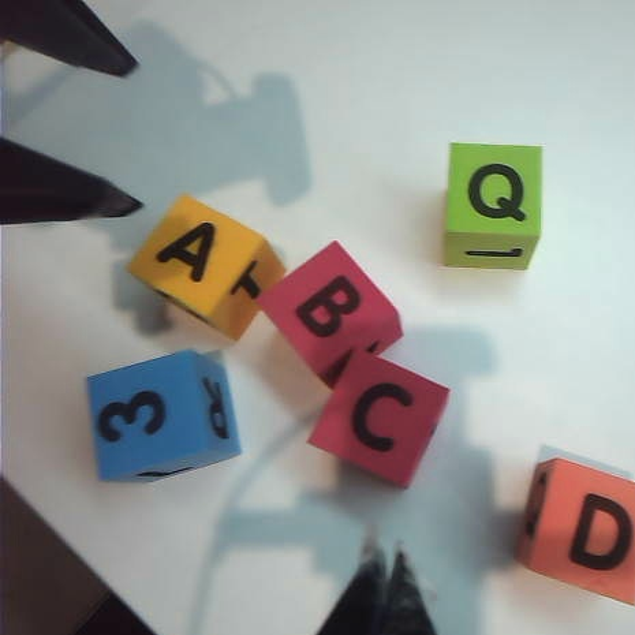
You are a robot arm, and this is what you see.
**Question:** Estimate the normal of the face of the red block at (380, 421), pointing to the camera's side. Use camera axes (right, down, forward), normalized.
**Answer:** [-0.18, -0.28, -0.94]

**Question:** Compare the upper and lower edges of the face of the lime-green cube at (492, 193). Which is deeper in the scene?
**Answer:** the upper edge

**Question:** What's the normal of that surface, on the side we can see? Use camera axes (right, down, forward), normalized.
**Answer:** [-0.18, -0.28, -0.94]

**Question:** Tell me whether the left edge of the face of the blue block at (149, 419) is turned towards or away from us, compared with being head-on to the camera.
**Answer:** away from us

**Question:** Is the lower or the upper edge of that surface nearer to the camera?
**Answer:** the lower edge

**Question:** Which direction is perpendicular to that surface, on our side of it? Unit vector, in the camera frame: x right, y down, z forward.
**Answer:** [-0.19, -0.29, -0.94]

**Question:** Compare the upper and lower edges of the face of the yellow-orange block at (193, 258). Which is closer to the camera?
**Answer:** the lower edge

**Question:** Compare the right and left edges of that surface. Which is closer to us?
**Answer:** the right edge

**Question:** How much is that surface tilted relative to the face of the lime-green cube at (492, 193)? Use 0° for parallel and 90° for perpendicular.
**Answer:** 1 degree

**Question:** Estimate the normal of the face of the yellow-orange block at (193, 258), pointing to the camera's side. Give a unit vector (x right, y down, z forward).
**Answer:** [-0.17, -0.28, -0.94]

